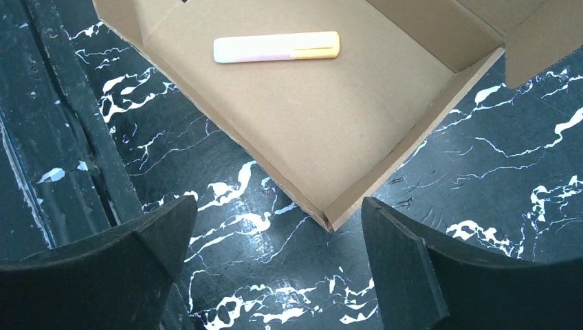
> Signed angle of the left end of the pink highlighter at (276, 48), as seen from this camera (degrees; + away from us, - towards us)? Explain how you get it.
Ends: left (213, 52); right (339, 43)
Axis, right to left (right, down, forward): [-0.99, 0.03, 0.11]
Result: 8
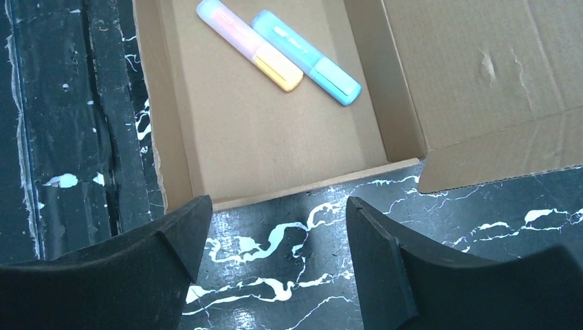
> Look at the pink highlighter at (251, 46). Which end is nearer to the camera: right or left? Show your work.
Ends: right (298, 84); left (199, 3)
Axis, left to right (right, down, forward): [0.75, 0.65, -0.10]
Result: the right end
